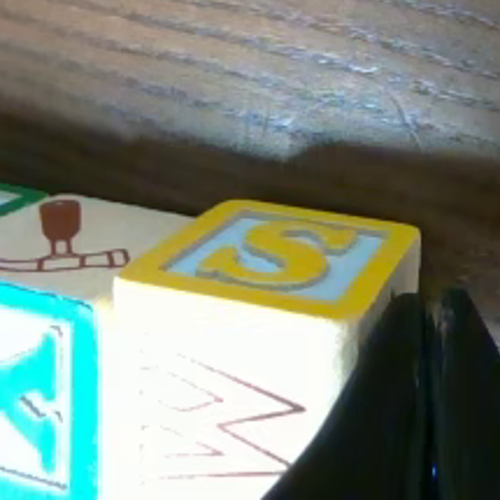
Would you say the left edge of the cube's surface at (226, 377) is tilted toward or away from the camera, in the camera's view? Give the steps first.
Normal (right, down, forward): x=-0.41, y=0.32, z=-0.86
Result: away from the camera
